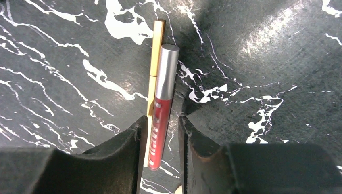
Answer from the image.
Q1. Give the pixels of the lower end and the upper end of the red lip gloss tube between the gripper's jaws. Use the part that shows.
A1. column 153, row 170 and column 170, row 44

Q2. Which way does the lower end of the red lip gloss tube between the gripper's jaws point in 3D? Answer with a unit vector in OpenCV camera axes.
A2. (-0.14, 0.85, 0.51)

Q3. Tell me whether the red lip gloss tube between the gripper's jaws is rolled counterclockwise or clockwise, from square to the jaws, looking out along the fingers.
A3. CW

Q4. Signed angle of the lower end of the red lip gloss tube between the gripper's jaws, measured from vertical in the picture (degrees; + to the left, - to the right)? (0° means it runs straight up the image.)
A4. 8

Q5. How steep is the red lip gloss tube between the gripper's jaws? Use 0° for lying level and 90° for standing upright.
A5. 2°

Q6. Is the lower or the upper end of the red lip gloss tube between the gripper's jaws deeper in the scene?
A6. lower

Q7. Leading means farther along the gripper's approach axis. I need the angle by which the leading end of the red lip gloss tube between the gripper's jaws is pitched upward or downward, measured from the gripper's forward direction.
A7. 72° up

